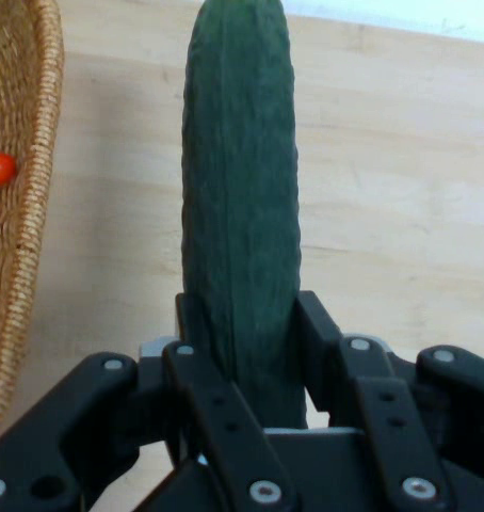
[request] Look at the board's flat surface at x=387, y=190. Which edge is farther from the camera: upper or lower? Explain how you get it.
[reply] Normal (right, down, forward): [0.22, -0.27, -0.94]
Result: upper
